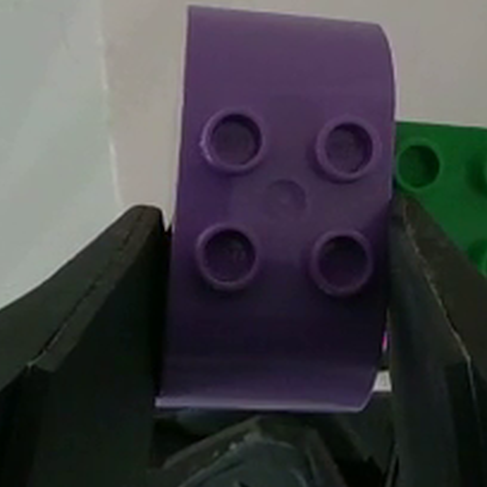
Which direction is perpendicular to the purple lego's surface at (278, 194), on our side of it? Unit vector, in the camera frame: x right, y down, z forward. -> (-0.05, -0.17, -0.98)
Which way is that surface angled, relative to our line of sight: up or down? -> up
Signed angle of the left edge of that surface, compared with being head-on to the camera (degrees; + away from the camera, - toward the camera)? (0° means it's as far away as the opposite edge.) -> 1
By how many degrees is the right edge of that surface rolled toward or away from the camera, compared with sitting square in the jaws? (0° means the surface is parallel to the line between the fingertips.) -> 1 degree away
